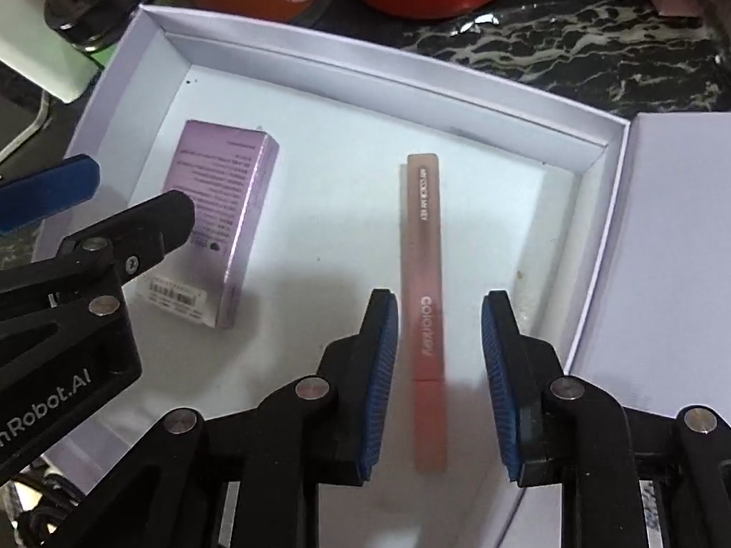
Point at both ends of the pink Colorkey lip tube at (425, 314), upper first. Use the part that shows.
(420, 154) and (432, 472)
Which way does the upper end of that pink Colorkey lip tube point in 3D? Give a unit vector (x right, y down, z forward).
(-0.01, -1.00, 0.08)
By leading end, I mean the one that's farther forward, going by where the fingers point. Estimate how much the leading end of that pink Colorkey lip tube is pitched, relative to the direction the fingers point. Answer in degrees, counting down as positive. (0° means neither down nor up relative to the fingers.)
-59
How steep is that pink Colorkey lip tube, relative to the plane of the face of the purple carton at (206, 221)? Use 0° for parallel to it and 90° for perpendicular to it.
1°.
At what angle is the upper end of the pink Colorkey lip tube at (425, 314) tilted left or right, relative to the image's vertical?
Left by 2°.
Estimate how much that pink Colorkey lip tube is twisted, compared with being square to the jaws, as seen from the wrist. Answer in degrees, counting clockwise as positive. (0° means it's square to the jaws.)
-3
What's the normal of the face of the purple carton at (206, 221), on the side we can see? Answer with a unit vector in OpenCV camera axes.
(-0.21, -0.06, -0.98)
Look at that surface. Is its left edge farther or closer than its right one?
Farther.
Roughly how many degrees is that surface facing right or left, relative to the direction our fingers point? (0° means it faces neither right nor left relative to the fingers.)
Left by 3°.
